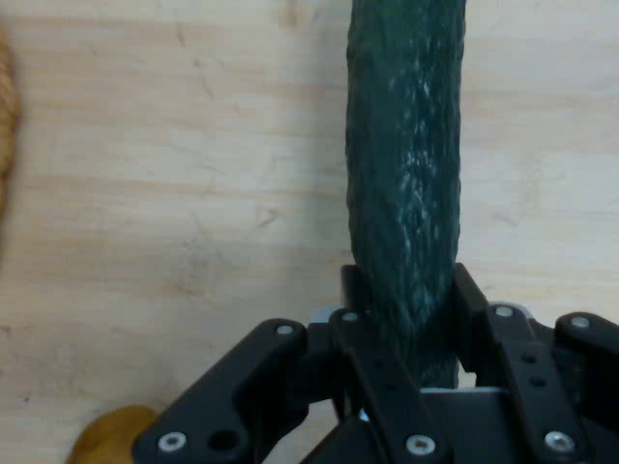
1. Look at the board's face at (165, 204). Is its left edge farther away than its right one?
Yep.
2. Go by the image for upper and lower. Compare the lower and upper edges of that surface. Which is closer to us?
Lower.
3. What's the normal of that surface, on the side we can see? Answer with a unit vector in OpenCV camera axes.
[-0.08, -0.11, -0.99]
